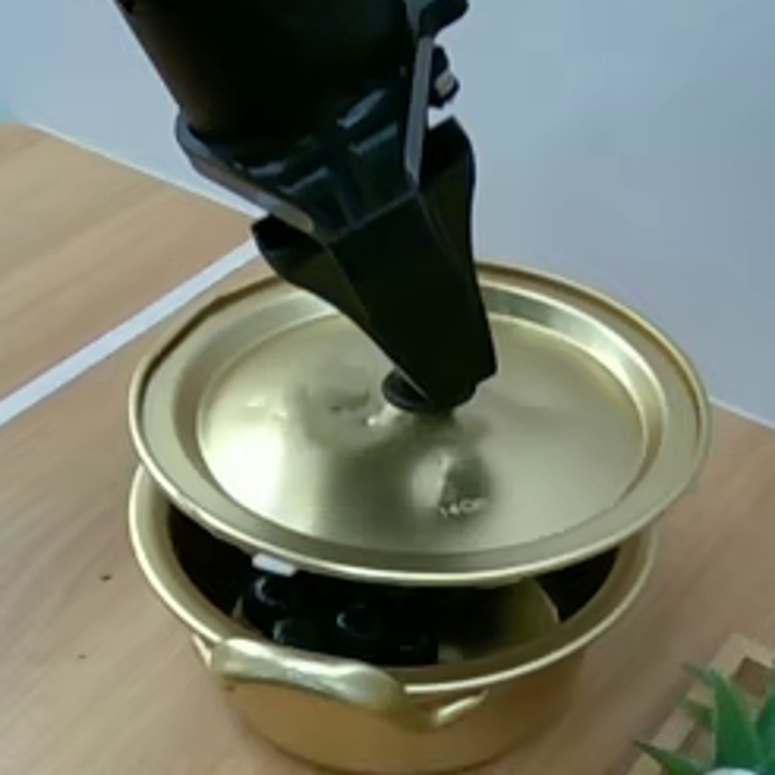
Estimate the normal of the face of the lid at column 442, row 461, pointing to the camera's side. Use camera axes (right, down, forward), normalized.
(0.05, -0.82, -0.57)

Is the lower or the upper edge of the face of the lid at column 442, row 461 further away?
Upper

